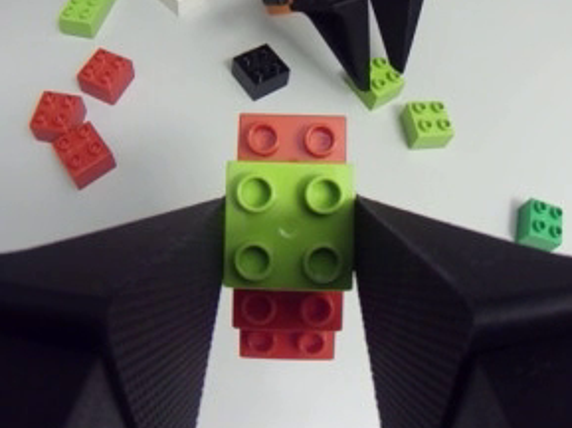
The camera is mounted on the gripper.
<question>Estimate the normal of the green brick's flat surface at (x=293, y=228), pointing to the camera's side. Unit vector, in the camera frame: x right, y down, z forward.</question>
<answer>x=-0.02, y=0.07, z=-1.00</answer>
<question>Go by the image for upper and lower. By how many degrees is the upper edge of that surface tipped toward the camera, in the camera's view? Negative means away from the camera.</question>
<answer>6</answer>
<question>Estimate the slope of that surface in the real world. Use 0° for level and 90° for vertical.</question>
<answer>29°</answer>
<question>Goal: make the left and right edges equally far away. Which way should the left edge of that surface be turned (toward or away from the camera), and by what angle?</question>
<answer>0°</answer>
